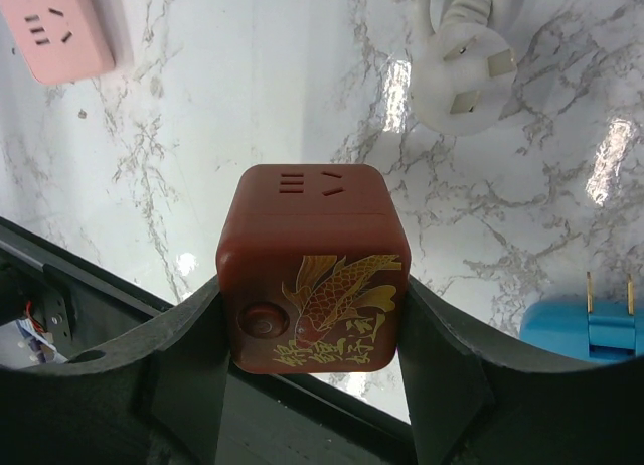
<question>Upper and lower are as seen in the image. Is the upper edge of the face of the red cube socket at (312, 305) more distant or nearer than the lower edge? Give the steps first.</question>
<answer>Normal (right, down, forward): (0.01, 0.47, -0.88)
Result: nearer</answer>
